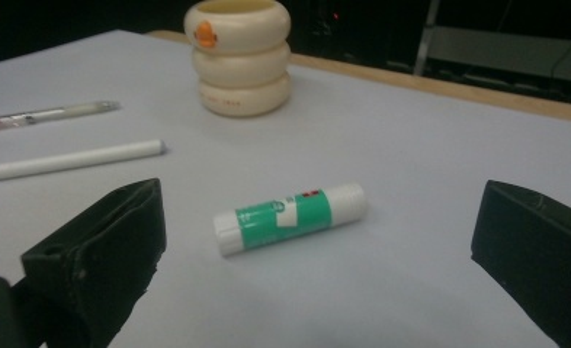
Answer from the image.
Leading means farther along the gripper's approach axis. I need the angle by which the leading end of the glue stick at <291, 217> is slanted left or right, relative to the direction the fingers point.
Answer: Right by 73 deg.
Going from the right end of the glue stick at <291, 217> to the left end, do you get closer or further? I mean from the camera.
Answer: Closer.
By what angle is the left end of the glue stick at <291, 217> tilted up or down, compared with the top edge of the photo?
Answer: Down by 14 deg.
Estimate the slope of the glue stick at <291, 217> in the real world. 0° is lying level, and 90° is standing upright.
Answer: 0 deg.
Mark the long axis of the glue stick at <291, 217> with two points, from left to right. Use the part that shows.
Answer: <216, 236> and <365, 198>
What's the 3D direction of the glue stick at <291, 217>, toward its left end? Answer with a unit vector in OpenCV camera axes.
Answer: (-0.95, 0.21, -0.24)
